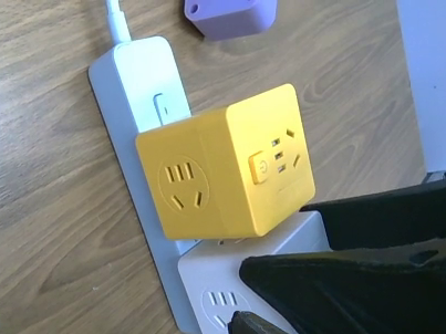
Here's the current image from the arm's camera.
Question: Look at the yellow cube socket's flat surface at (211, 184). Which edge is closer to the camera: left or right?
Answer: Right.

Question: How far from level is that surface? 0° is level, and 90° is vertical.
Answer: 88°.

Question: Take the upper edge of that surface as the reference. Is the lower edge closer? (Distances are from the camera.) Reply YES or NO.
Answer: NO

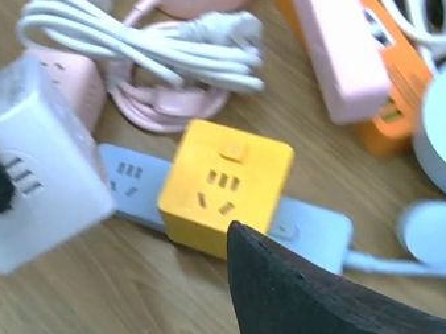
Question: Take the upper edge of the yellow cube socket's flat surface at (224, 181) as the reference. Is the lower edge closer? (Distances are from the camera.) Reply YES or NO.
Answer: YES

